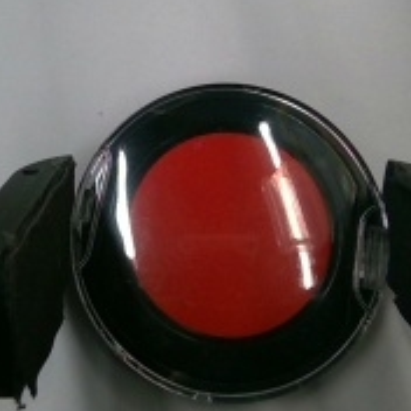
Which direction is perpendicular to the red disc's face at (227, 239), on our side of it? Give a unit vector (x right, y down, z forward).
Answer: (0.06, -0.16, -0.99)
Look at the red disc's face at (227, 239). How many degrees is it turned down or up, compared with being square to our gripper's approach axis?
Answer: 32° up
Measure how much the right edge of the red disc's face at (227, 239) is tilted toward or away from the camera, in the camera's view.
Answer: 6° away
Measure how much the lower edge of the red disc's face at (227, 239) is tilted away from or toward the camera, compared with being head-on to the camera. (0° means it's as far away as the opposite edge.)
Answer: 6° toward
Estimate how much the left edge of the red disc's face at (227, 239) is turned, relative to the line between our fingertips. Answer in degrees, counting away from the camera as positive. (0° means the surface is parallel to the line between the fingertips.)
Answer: 0
